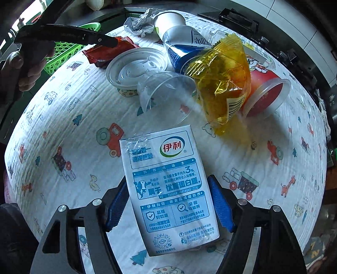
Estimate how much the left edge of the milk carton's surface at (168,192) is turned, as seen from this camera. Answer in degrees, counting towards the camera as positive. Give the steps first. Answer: Normal (right, down, forward): [0.07, -0.41, -0.91]
Result: 4
